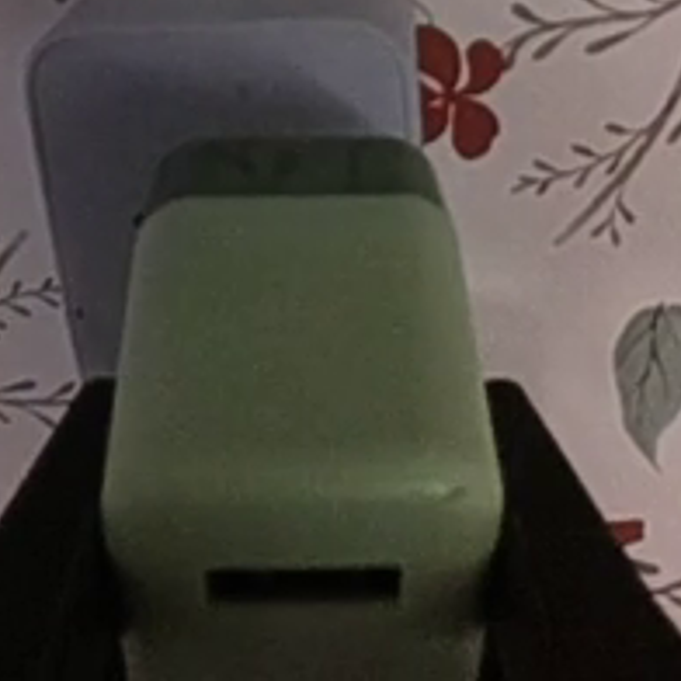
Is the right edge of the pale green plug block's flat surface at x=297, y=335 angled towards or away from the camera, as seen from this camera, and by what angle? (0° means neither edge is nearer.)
towards the camera by 5 degrees
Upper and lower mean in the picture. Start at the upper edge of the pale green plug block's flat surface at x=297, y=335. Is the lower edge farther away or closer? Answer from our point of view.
closer
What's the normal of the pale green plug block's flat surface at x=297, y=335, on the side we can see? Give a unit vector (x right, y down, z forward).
x=-0.04, y=-0.74, z=-0.67
